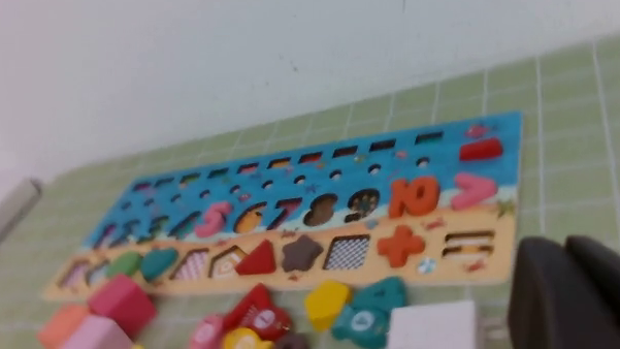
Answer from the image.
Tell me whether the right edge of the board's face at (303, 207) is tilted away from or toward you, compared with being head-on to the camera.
Toward me
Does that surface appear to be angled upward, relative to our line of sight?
Yes
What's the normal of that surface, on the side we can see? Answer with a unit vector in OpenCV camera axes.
(-0.41, -0.76, -0.51)
